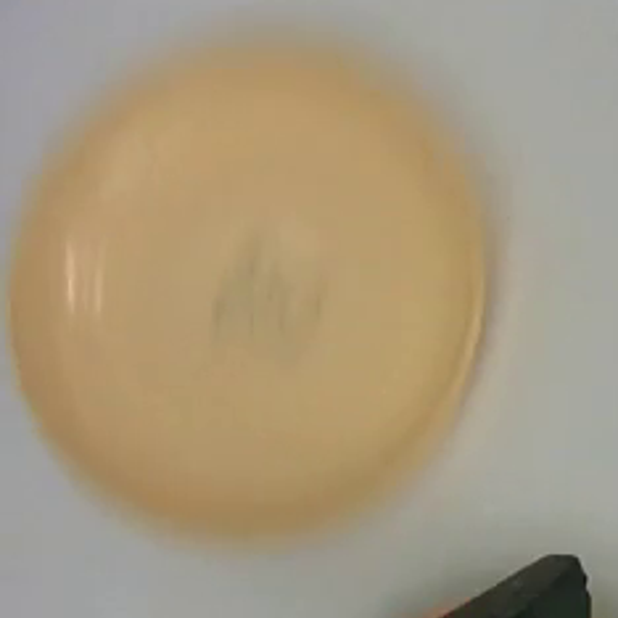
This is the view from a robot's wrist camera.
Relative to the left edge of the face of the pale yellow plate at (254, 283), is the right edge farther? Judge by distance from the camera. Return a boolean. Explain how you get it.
Normal (right, down, forward): (-0.51, -0.21, -0.84)
Result: False
